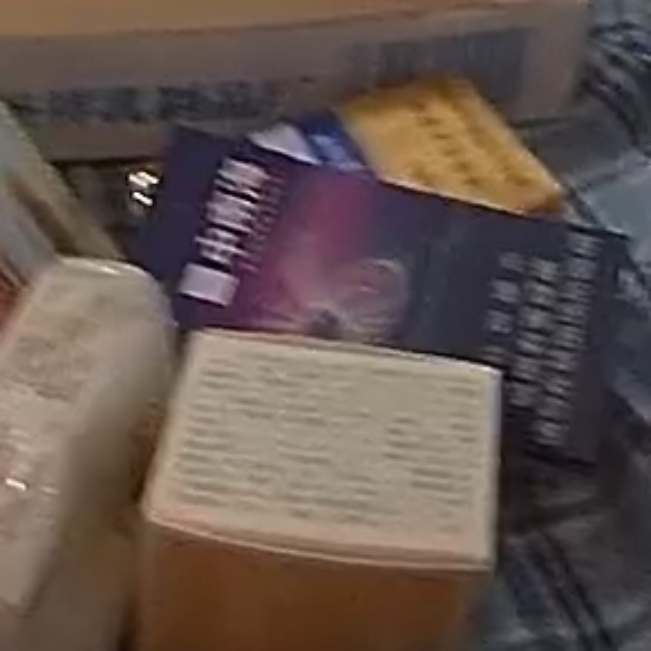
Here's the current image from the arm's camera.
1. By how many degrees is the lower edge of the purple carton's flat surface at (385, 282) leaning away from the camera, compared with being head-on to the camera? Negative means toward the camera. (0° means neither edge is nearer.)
-22
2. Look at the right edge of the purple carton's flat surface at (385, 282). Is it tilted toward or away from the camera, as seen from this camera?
away
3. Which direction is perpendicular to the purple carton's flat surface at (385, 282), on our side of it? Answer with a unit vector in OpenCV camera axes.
[0.15, -0.33, -0.93]
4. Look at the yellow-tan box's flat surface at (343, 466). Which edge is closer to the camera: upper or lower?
lower
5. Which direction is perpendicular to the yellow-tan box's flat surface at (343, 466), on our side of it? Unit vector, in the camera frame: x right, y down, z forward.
[0.08, -0.69, -0.72]
